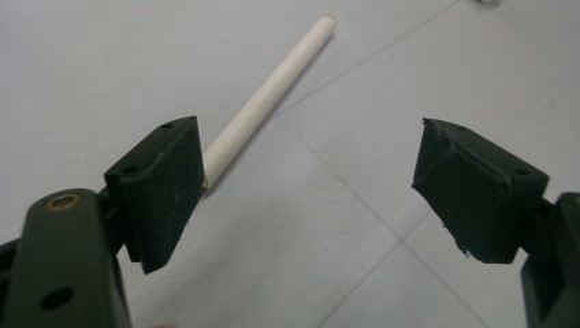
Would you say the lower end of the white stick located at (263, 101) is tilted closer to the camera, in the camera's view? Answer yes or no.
Yes.
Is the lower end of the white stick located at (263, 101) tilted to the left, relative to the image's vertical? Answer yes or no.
Yes.
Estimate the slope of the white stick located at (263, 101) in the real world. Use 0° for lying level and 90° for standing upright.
0°.
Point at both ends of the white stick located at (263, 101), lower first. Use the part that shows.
(198, 181) and (332, 16)
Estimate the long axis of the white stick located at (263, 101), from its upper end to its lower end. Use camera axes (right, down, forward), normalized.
x=-0.50, y=0.75, z=-0.43
